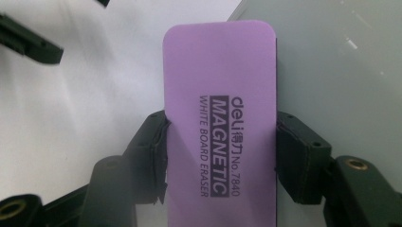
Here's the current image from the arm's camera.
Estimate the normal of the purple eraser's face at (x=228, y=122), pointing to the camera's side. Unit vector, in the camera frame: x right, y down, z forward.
[-0.07, 0.03, -1.00]
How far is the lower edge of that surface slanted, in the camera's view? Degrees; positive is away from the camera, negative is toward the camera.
4
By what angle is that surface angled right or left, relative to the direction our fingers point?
Left by 5°.
